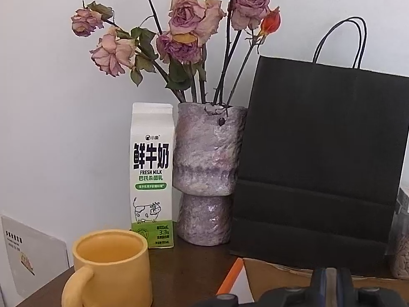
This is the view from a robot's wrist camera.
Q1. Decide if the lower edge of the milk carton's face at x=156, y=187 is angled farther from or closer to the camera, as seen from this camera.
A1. farther from the camera

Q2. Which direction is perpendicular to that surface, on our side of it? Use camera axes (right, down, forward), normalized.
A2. [0.24, 0.14, -0.96]

